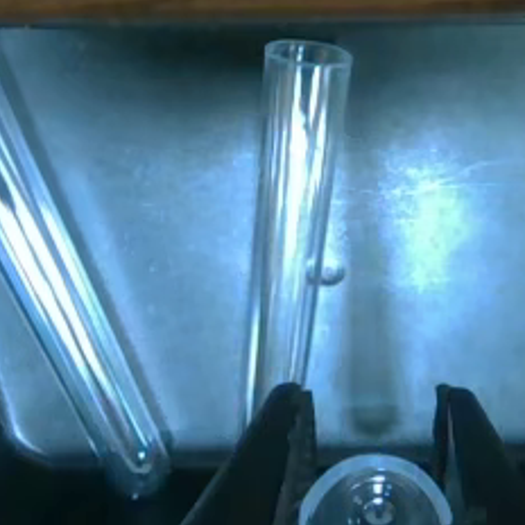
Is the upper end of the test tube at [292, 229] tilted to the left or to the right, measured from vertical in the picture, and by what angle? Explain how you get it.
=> Ends: upper [313, 41]; lower [271, 421]
Result: To the right by 6°.
